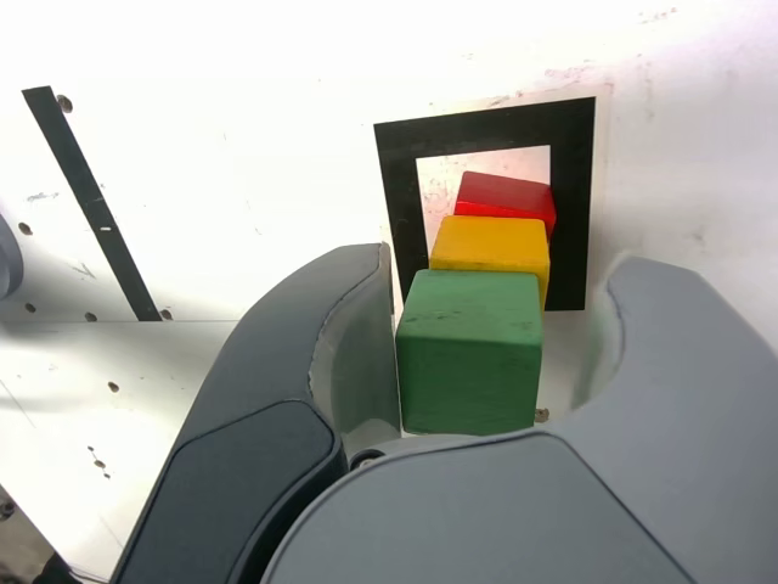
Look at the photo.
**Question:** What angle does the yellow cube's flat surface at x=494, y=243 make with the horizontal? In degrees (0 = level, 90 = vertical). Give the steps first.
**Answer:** Normal (right, down, forward): [-0.07, -0.86, -0.51]
Up: [-0.21, 0.51, -0.83]
Result: 90 degrees

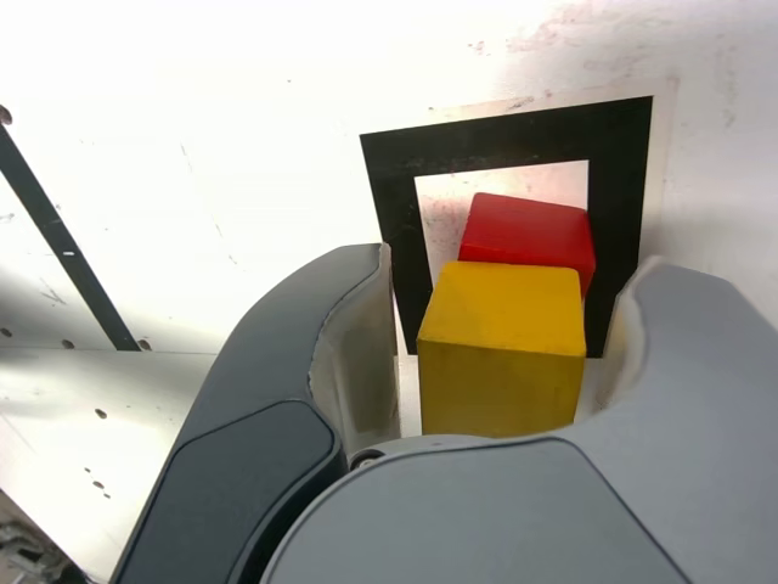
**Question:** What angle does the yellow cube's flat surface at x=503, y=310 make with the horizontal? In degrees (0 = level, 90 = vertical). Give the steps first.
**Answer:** Normal (right, down, forward): [-0.11, -0.80, -0.59]
Up: [-0.25, 0.55, -0.79]
Result: 87 degrees

